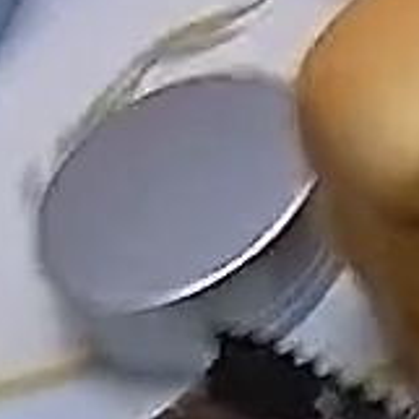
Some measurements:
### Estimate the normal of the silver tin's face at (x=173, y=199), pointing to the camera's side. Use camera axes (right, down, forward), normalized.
x=-0.37, y=-0.66, z=-0.65

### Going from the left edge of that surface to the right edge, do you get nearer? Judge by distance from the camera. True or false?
True.

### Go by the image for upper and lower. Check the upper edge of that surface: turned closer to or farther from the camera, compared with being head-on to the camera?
Farther.

